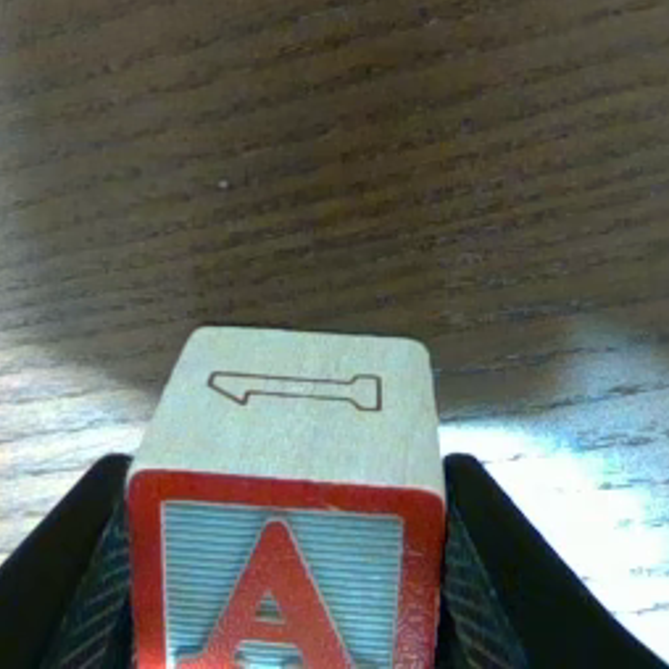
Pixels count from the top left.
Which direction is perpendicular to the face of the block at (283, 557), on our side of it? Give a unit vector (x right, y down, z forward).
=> [-0.03, 0.43, -0.90]
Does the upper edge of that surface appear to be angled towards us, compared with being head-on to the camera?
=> Yes
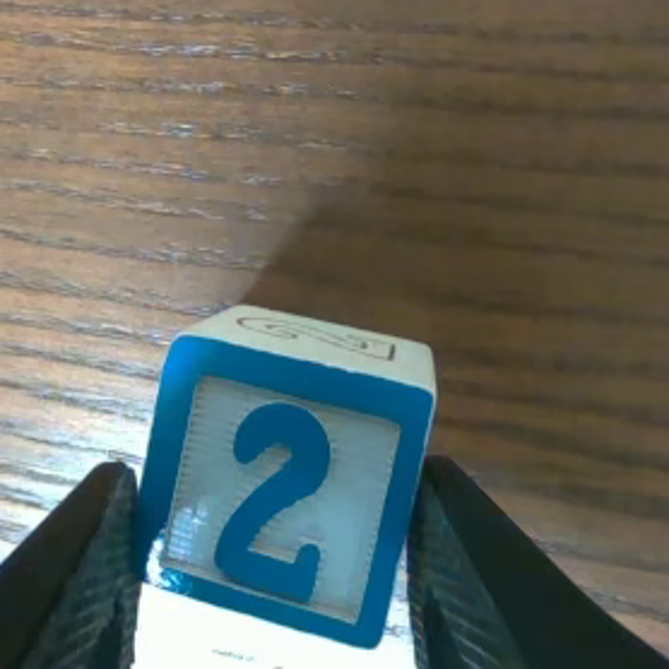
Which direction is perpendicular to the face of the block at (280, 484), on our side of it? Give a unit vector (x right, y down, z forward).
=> [-0.01, 0.11, -0.99]
